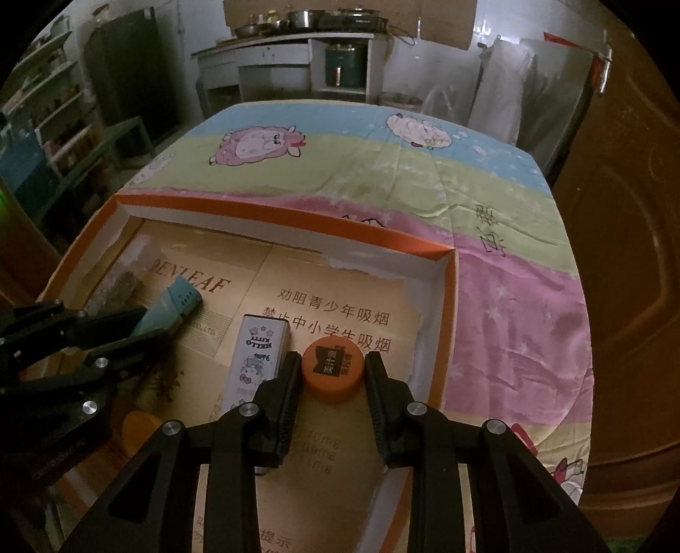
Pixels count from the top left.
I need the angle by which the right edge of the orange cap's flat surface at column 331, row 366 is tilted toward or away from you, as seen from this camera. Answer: 3° toward
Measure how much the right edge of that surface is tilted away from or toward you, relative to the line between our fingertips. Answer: 3° toward
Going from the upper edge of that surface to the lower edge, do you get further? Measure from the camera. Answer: no
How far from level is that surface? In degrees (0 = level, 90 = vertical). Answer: 8°
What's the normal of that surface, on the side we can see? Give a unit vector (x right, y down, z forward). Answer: [-0.03, -0.67, -0.74]
